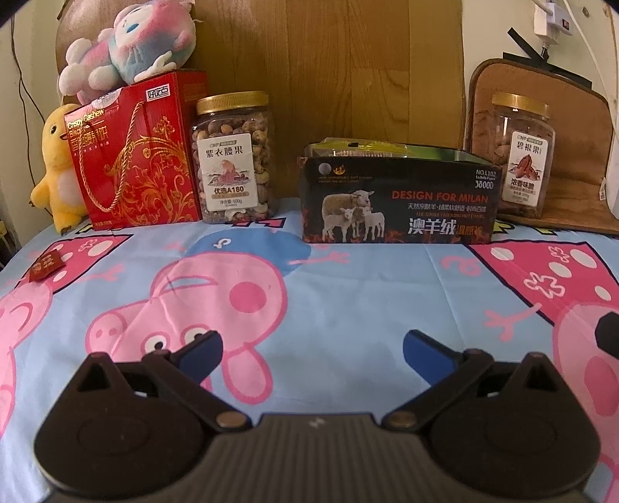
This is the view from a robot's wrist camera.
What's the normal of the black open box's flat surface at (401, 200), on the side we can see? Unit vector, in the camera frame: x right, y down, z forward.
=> (-0.07, 0.46, -0.89)
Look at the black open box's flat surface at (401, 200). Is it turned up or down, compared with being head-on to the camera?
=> Down
